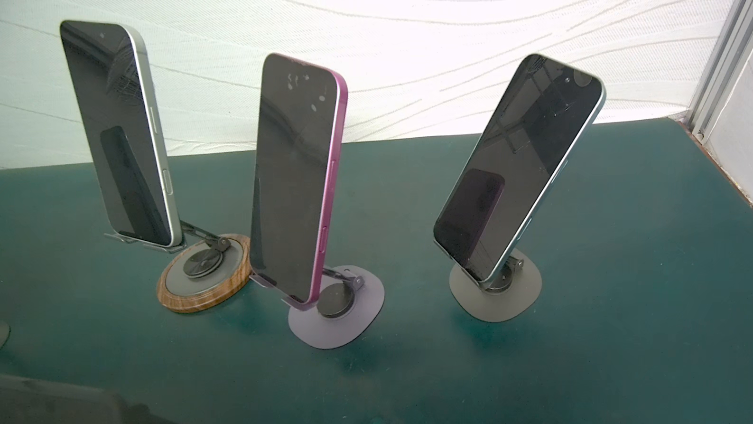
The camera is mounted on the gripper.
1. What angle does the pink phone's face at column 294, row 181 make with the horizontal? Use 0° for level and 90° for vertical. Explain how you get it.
Normal (right, down, forward): x=-0.65, y=0.04, z=-0.76
Up: x=-0.25, y=-0.76, z=-0.60
Result: 54 deg
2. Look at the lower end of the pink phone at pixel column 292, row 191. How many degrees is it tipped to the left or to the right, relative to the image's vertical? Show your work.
Ends: lower column 284, row 309; upper column 301, row 59
Result: 4 deg left
